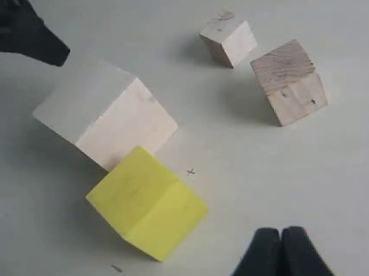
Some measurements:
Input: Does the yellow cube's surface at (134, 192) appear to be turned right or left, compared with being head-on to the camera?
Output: left
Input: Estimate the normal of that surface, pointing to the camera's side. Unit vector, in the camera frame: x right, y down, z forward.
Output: x=-0.44, y=-0.53, z=-0.72
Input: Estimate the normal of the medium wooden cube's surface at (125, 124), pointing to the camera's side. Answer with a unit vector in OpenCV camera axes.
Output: x=0.67, y=0.43, z=-0.61
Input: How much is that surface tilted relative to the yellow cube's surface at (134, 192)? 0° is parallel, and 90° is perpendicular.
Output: 85 deg
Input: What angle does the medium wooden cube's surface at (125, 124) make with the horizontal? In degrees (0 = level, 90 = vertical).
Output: 84 deg
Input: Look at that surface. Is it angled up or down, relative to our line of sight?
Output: down
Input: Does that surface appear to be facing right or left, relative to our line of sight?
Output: right
